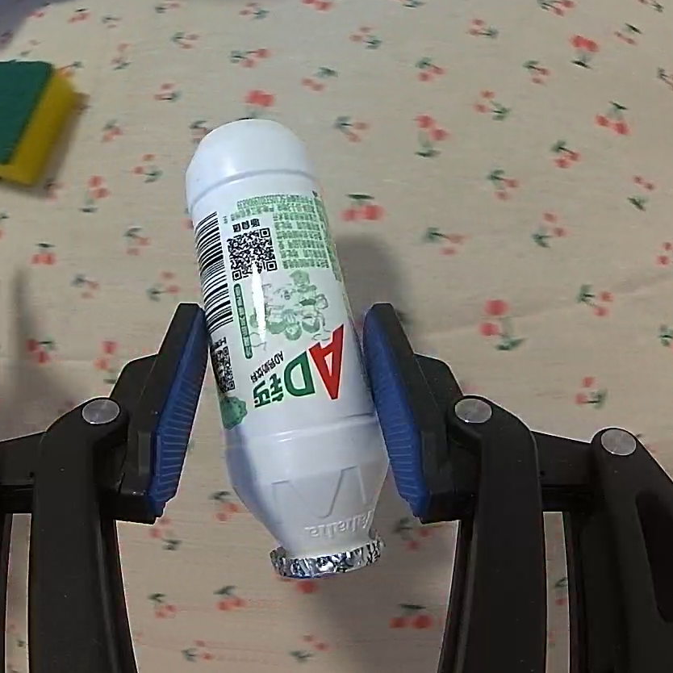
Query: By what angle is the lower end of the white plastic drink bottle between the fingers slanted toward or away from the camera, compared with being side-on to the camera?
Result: Toward by 15°
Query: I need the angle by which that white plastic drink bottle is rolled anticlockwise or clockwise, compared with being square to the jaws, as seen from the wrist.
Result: Anticlockwise by 14°
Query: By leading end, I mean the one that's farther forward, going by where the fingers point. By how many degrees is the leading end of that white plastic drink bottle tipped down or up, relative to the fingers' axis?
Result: Up by 45°
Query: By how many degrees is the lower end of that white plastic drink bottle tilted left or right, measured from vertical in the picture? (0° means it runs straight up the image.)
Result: Right by 11°
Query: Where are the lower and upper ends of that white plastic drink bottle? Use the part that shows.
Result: <329, 574> and <245, 120>
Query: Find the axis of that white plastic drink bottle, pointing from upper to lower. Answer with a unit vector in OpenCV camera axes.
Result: x=0.21, y=0.95, z=-0.22
